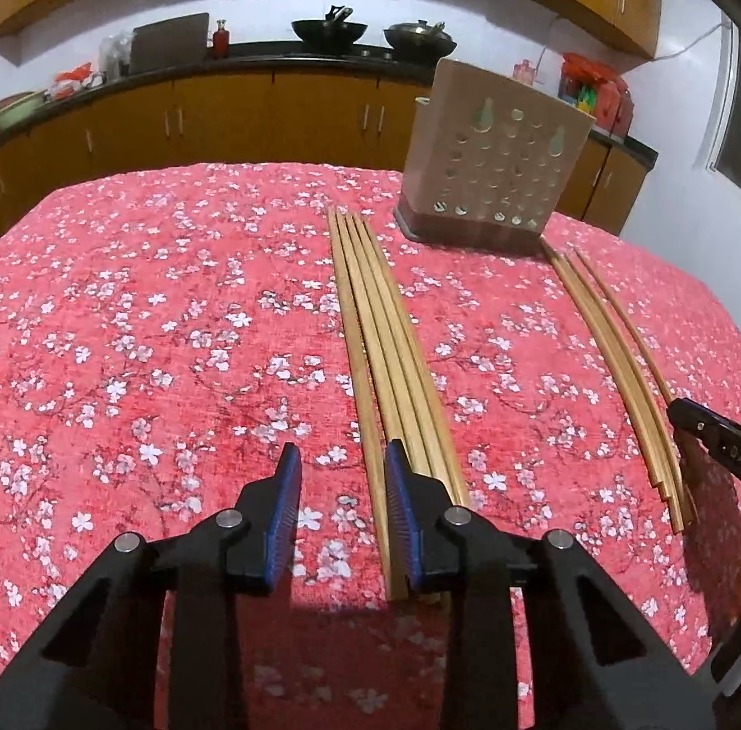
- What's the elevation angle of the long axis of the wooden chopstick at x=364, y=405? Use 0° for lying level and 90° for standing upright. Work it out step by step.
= Ends: upper x=331, y=209; lower x=394, y=601
Axis, lower to upper (right, down, forward): [-0.15, -0.78, 0.61]
Up: [0.17, -0.63, -0.76]
Result: 0 deg.
